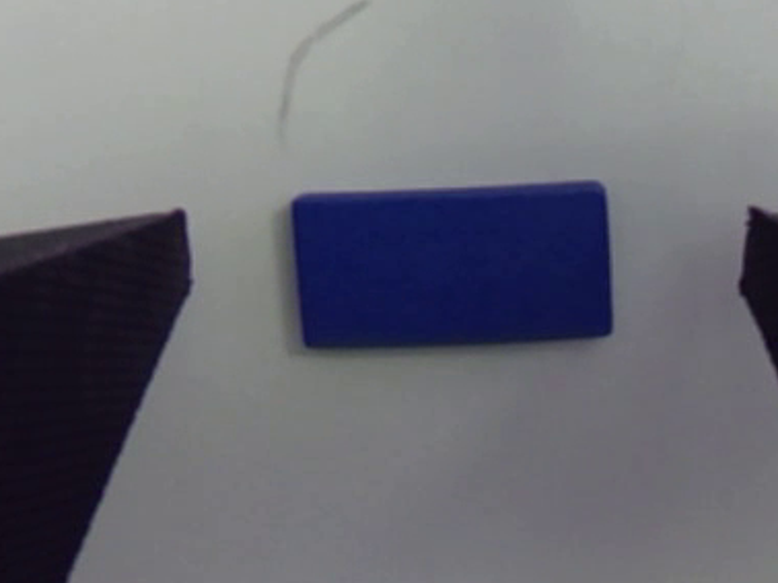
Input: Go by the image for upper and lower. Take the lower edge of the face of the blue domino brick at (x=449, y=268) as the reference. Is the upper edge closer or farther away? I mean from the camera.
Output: closer
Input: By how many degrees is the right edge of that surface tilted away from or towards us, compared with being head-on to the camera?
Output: towards us by 1°
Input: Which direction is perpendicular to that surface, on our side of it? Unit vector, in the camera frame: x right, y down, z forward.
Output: [-0.08, 0.28, -0.96]
